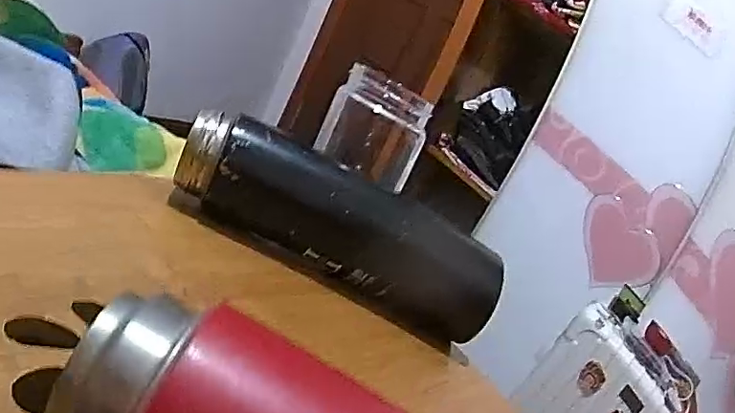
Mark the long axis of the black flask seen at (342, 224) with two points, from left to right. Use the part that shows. (185, 141) and (488, 321)
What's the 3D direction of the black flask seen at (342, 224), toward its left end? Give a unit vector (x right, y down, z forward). (-0.85, -0.47, -0.24)
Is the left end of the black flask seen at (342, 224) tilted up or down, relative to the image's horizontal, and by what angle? 31 degrees up
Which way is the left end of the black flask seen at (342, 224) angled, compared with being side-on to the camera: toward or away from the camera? Toward
